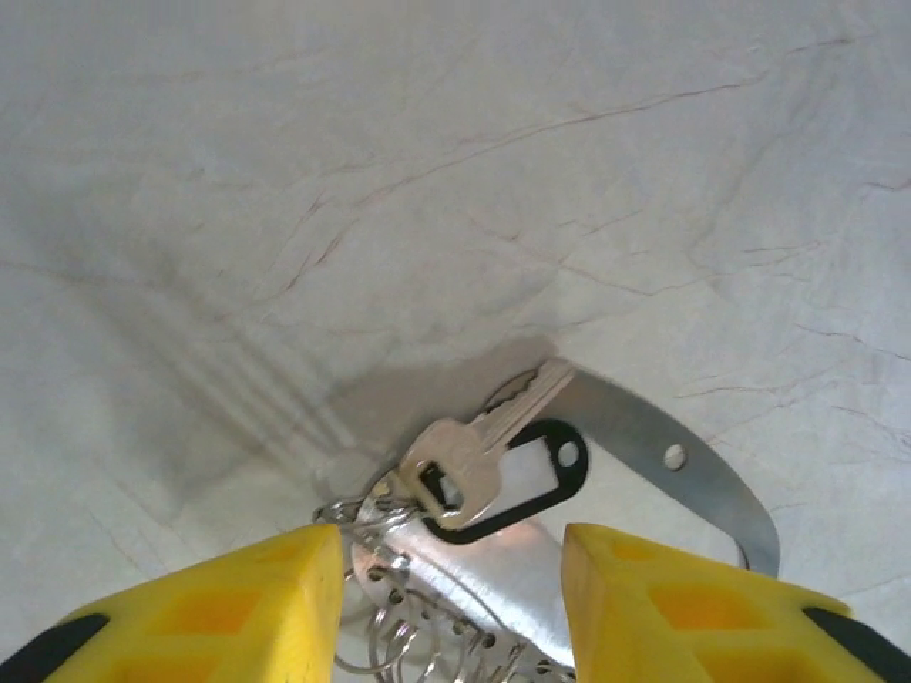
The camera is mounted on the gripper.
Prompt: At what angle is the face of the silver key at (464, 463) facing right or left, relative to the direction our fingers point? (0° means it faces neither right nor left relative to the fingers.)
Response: right by 18°

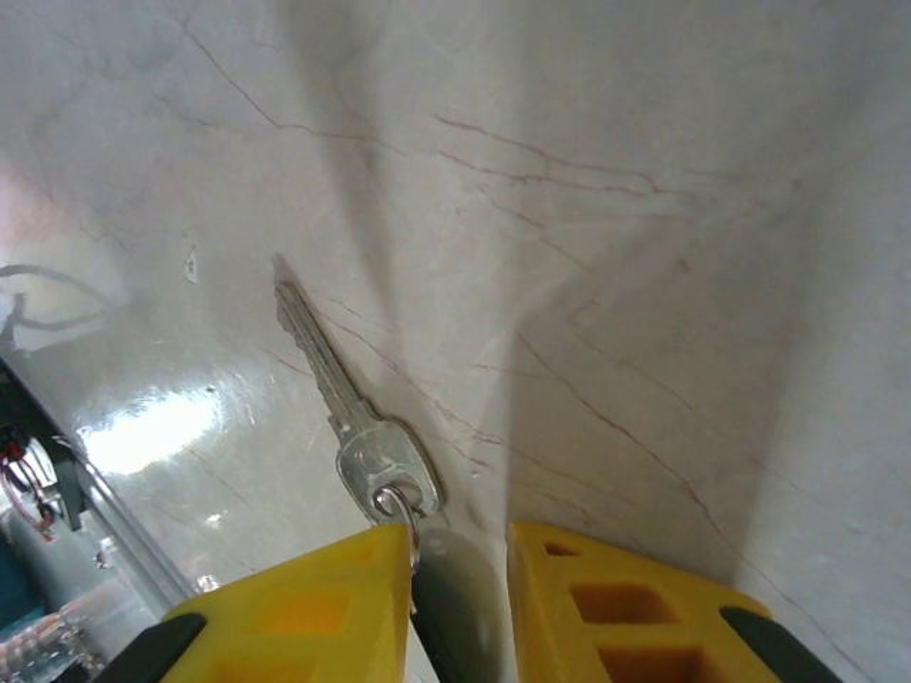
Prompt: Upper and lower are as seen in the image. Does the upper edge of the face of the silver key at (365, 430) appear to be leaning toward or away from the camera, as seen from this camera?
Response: toward the camera

